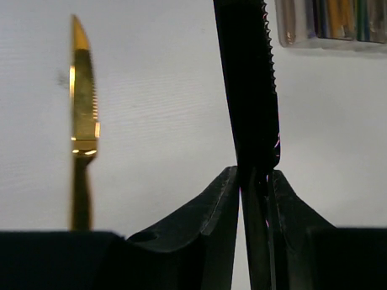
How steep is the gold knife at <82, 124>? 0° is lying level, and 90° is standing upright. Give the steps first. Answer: Ends: lower <82, 230>; upper <82, 16>
Axis, upper to lower (right, down, forward): x=0.00, y=1.00, z=0.04
Up: x=0.46, y=0.04, z=-0.89
Result: 0 degrees
